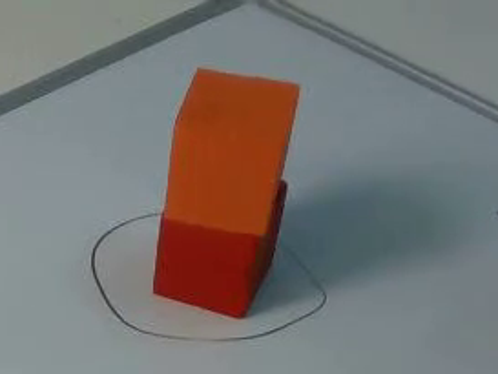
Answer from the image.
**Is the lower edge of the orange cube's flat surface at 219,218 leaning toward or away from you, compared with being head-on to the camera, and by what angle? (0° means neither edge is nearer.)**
34 degrees away

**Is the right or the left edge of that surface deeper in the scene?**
left

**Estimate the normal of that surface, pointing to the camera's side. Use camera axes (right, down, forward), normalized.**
[-0.22, 0.52, -0.83]

